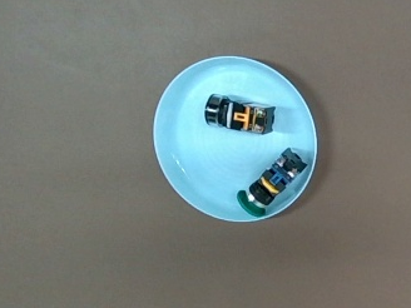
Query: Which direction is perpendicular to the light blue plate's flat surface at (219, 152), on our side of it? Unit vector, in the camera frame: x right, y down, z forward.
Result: x=-0.43, y=0.16, z=-0.89
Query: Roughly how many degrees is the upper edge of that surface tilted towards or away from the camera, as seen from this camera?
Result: Towards the camera by 10 deg
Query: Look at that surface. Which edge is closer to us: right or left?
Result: The right edge
